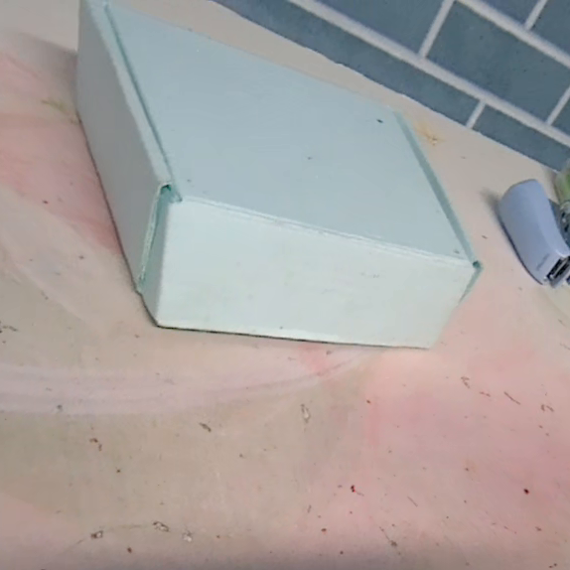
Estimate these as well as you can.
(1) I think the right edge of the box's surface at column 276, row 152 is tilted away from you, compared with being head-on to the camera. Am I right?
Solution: yes
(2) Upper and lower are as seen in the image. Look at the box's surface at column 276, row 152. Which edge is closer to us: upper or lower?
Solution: lower
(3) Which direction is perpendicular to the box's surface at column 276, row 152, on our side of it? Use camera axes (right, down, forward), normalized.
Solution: [0.40, -0.74, -0.54]
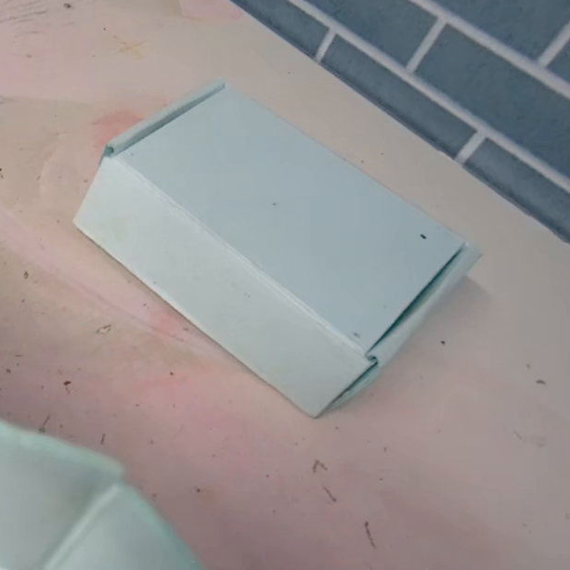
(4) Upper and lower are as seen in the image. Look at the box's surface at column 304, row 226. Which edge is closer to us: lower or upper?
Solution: lower
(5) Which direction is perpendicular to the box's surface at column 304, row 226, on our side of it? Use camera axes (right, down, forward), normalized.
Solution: [0.43, -0.62, -0.66]
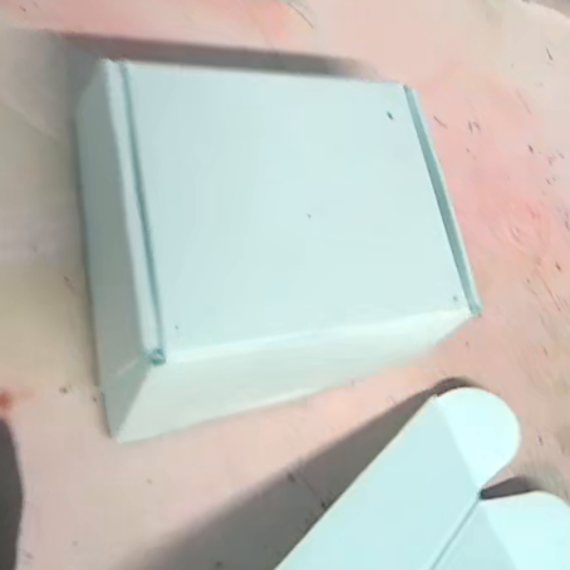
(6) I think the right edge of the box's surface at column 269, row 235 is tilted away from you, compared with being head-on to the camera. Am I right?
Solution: yes
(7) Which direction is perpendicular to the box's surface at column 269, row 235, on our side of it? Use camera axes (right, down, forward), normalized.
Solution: [0.51, -0.32, -0.80]
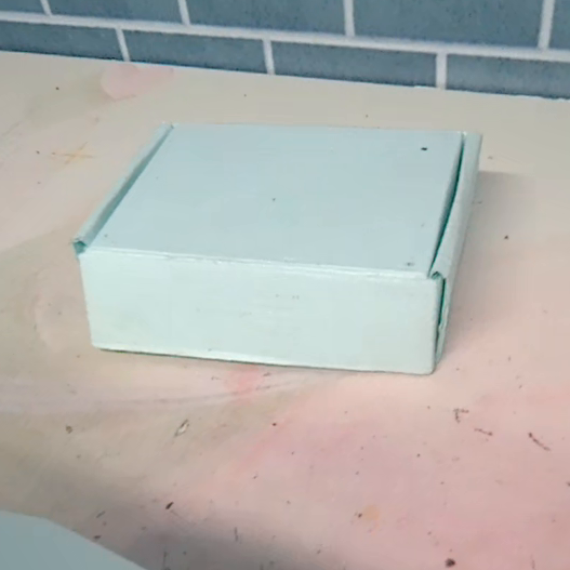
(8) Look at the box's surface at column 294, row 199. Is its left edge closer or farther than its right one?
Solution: farther
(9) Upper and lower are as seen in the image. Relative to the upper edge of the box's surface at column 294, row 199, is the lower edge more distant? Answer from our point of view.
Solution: no
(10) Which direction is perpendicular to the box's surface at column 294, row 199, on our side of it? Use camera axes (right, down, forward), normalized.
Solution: [-0.12, -0.79, -0.60]
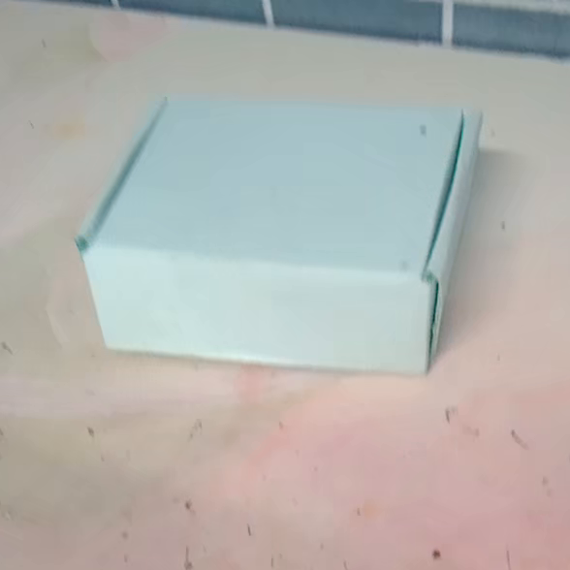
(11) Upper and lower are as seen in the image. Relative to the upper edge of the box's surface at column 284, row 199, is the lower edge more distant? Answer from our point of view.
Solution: no
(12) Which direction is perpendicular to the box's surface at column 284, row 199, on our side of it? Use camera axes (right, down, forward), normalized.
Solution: [-0.16, -0.76, -0.63]
